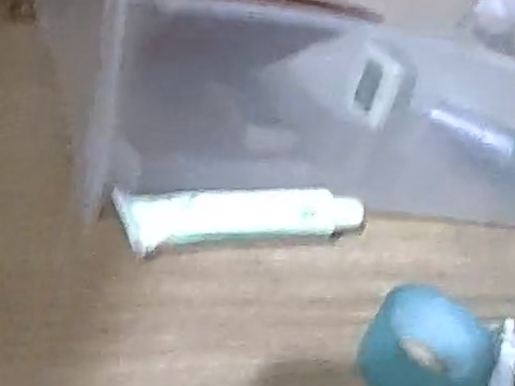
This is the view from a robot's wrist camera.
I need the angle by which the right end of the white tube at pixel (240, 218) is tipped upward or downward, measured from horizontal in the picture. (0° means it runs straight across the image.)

2 degrees upward

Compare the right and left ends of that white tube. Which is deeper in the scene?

The right end

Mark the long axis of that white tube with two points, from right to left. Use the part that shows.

(366, 216) and (114, 224)

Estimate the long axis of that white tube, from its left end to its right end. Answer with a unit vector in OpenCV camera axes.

x=0.91, y=-0.04, z=0.41

